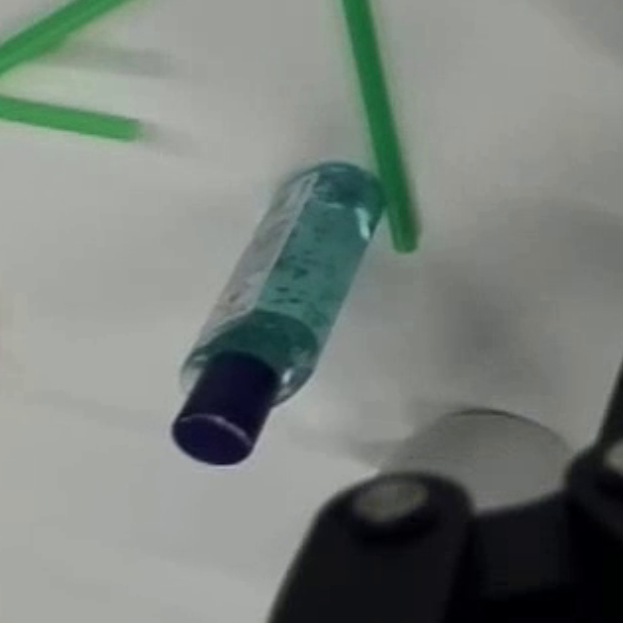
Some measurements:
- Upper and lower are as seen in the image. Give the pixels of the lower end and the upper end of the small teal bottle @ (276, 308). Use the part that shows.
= (197, 460) and (350, 164)
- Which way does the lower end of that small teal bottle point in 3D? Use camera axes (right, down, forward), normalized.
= (-0.30, 0.68, -0.66)
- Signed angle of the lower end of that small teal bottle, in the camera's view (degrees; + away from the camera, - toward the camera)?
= -42
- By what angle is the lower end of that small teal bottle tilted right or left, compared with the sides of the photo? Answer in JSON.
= {"direction": "left", "degrees": 27}
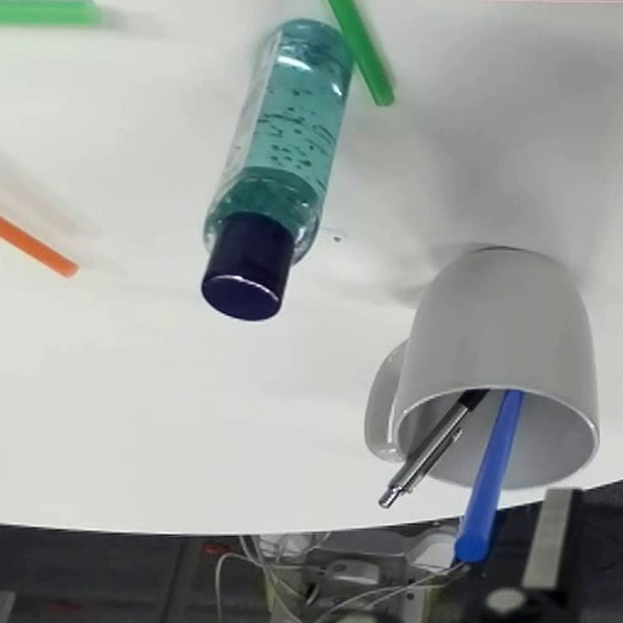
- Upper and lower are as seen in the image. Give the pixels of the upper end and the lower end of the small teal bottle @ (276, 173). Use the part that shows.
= (318, 21) and (235, 317)
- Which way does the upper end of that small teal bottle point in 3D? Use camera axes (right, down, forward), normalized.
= (0.19, -0.80, 0.57)
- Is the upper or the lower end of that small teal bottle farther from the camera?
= the upper end
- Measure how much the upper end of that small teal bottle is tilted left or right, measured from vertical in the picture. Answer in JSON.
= {"direction": "right", "degrees": 16}
